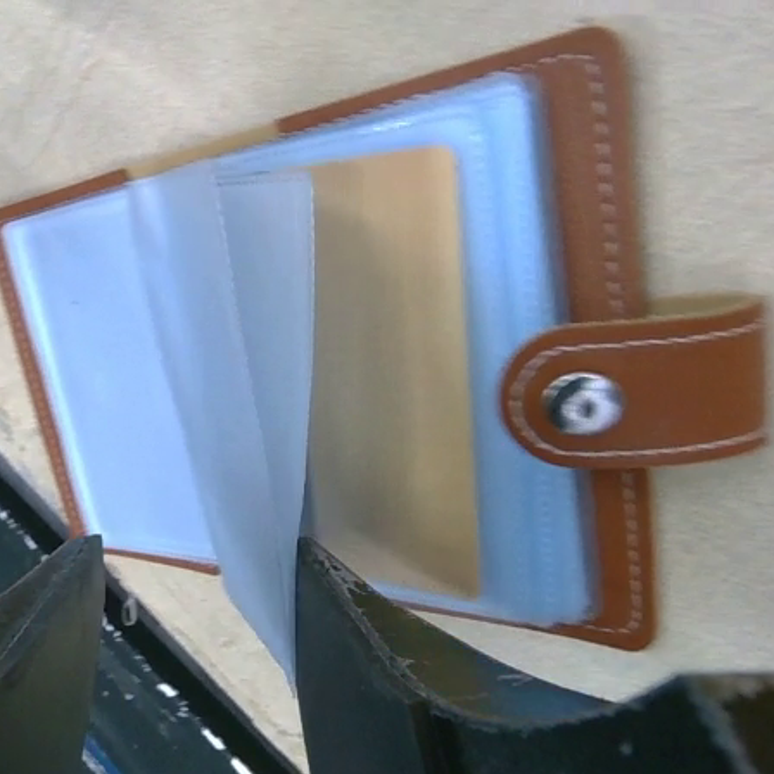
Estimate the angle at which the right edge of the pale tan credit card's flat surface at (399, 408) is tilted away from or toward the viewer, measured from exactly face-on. toward by 26°
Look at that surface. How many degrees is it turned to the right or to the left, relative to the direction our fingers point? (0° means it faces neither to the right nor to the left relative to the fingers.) left by 39°
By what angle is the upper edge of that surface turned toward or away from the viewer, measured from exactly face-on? toward by 23°
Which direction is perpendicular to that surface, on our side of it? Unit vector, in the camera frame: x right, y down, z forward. (-0.42, 0.33, -0.84)
